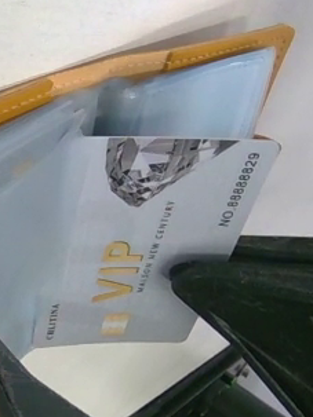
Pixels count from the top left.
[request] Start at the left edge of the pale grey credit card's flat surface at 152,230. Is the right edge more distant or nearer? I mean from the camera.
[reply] More distant
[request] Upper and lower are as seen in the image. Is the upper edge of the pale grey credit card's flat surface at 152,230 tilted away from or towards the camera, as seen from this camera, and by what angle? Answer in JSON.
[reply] {"direction": "towards", "degrees": 40}
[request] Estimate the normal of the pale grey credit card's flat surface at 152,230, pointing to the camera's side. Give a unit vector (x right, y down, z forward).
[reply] [0.28, 0.60, -0.75]
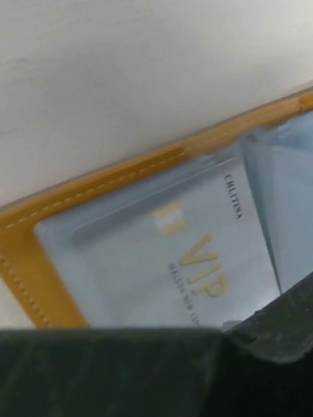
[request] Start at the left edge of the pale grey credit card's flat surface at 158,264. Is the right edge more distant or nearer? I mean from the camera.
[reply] More distant
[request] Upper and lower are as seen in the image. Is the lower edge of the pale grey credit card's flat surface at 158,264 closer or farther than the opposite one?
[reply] Farther
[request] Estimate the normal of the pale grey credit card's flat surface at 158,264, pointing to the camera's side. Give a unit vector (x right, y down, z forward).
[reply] [0.20, 0.40, -0.89]
